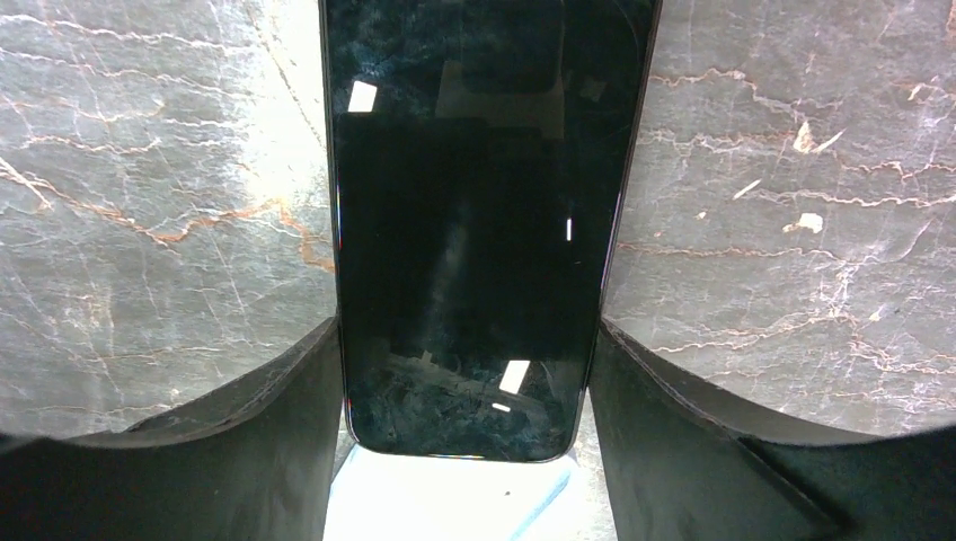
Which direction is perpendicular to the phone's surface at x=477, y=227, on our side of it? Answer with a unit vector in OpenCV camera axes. [-0.02, 0.35, -0.94]
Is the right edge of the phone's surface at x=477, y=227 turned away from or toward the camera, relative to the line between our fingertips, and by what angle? 1 degree toward
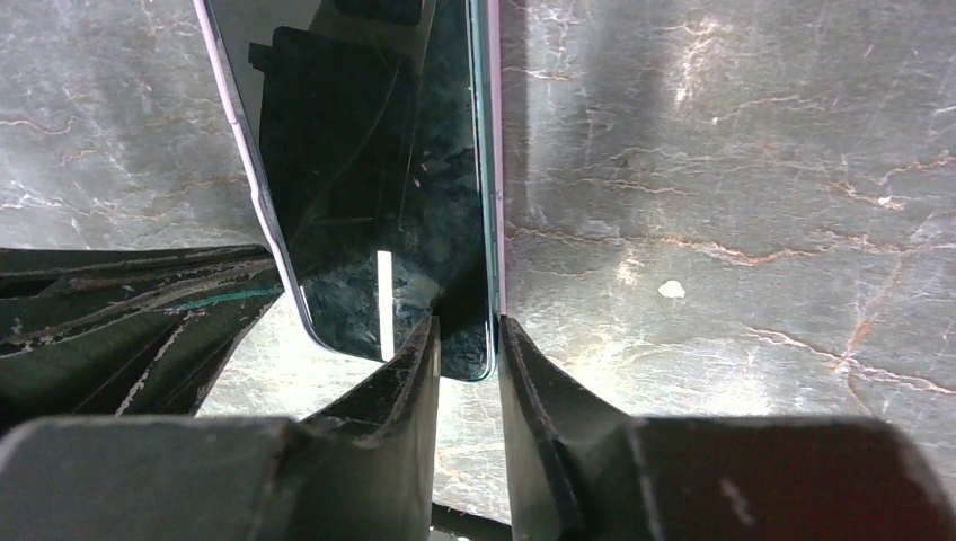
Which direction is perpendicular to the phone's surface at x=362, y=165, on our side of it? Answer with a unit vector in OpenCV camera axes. [-0.24, 0.50, -0.83]
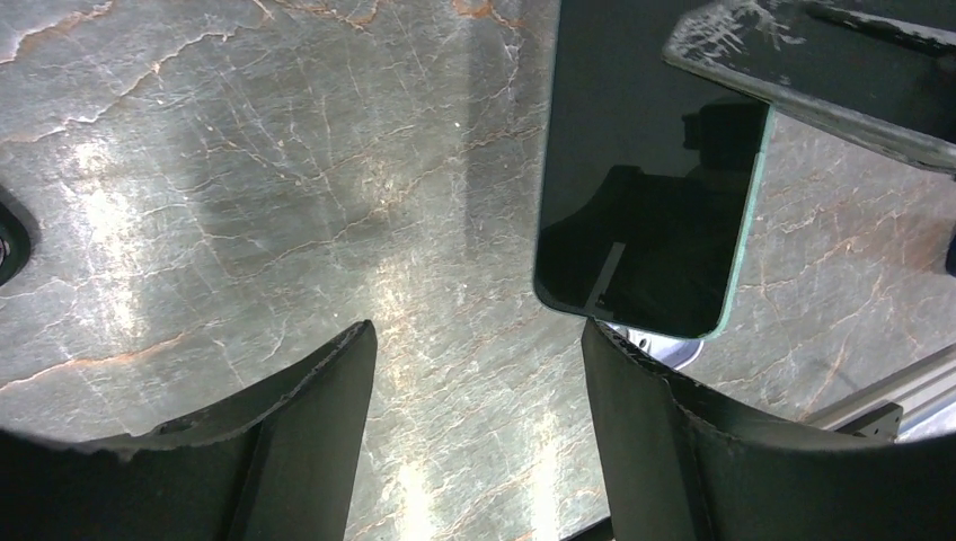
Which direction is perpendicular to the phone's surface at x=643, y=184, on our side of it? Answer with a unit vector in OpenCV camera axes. [-0.44, 0.19, -0.88]
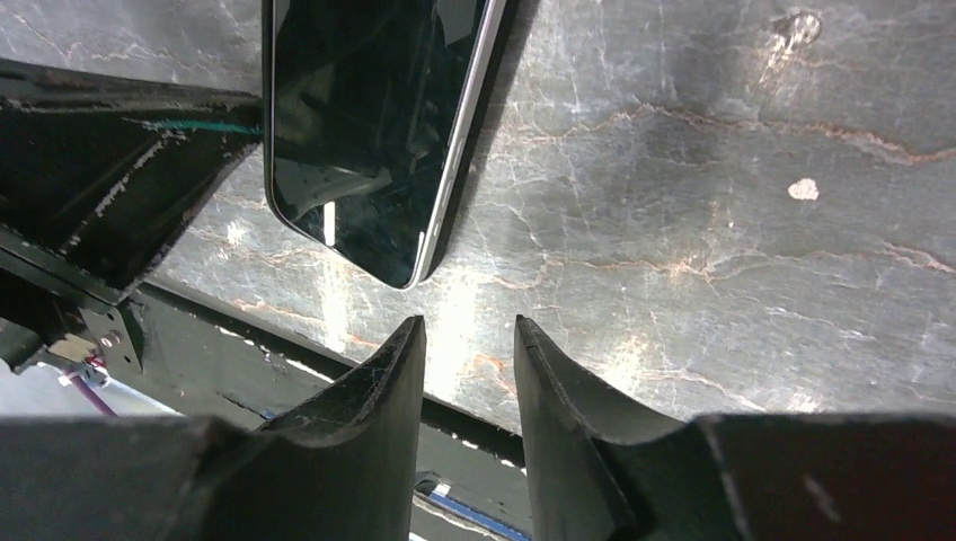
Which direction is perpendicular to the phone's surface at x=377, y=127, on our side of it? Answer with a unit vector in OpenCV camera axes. [-0.36, 0.52, -0.78]
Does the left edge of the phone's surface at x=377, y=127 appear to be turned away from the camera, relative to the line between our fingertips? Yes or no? Yes
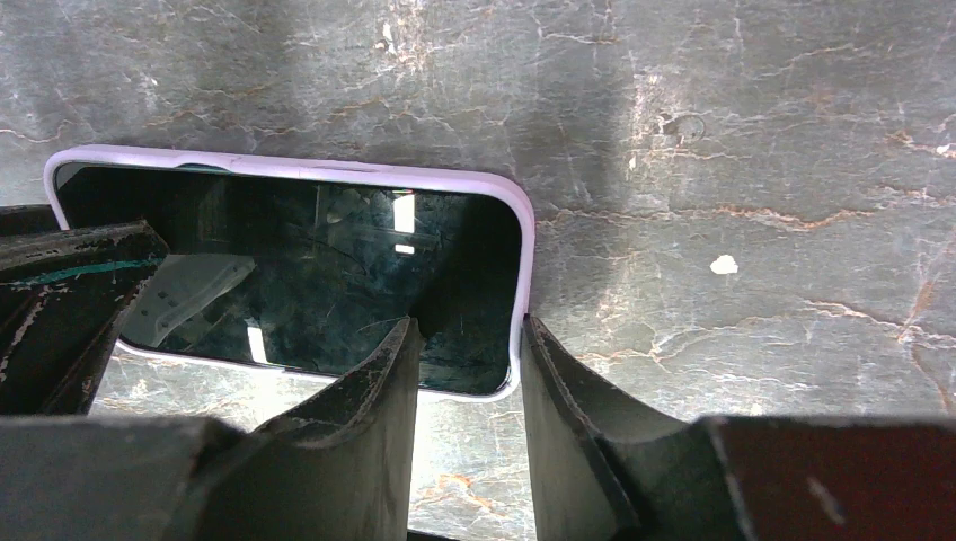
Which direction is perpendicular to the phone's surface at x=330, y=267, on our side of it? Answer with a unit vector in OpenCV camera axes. [-0.15, 0.47, -0.87]
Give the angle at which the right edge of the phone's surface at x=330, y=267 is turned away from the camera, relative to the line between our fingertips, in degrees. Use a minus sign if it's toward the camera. -9
